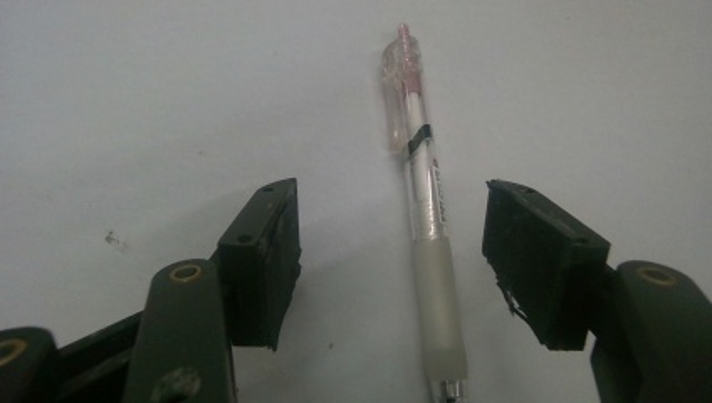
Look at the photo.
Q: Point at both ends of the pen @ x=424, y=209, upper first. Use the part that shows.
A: x=394, y=26 and x=454, y=402
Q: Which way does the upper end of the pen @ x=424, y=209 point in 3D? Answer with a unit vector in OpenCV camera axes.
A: x=-0.07, y=-0.90, z=0.43
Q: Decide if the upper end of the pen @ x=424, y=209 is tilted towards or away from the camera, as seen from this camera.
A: away
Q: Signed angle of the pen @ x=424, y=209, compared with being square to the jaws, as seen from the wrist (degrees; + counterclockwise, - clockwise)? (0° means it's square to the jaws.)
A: 6
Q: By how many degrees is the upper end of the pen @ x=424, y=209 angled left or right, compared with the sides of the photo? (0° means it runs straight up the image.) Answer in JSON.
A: {"direction": "left", "degrees": 9}
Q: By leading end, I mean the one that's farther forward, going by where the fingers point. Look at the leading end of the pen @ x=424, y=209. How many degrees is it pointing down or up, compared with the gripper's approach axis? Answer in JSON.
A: {"direction": "up", "degrees": 46}
